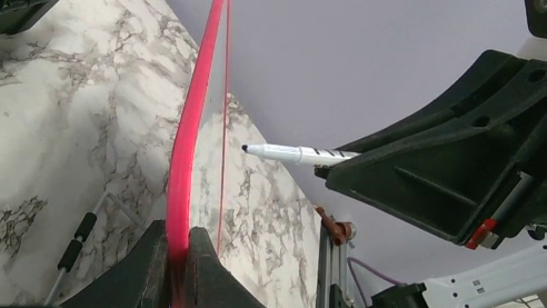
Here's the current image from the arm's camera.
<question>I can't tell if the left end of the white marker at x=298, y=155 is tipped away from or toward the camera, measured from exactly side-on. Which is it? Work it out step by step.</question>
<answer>Ends: left x=242, y=149; right x=357, y=160
Axis, right to left (right, down, forward): (-0.96, -0.10, -0.28)
Result: toward</answer>
